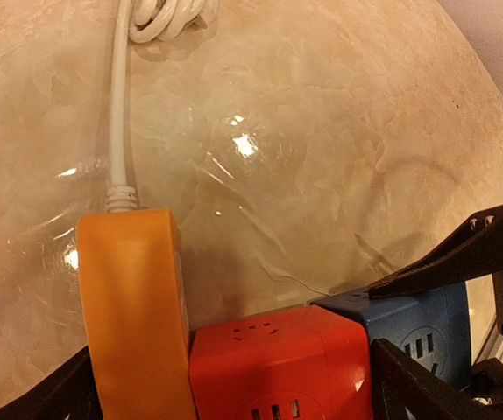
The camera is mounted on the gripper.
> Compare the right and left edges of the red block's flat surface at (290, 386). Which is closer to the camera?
The left edge.
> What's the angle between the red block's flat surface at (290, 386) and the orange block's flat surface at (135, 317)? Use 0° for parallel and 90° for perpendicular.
5°.
